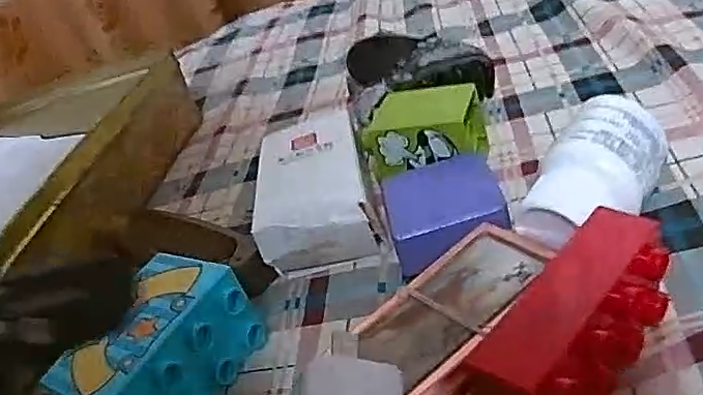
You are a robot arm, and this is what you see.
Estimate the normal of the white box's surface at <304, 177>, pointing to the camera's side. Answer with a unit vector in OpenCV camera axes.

x=-0.30, y=-0.80, z=-0.52

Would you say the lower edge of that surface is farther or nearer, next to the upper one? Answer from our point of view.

Nearer

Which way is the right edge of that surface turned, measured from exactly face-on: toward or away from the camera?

Toward the camera

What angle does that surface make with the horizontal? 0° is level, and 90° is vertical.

1 degree

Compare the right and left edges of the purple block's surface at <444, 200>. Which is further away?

The left edge

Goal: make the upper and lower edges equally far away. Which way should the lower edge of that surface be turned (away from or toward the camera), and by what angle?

Turn it 53 degrees away from the camera

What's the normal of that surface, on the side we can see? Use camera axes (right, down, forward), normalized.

x=-0.30, y=-0.78, z=-0.55

